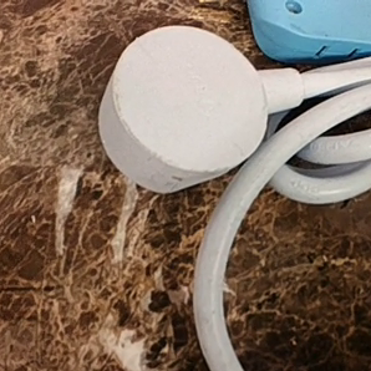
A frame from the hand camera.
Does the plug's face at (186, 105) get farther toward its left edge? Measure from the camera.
No
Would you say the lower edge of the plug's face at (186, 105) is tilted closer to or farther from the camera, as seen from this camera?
Closer
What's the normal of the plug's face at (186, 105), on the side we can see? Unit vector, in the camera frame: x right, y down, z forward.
[0.36, -0.31, -0.88]
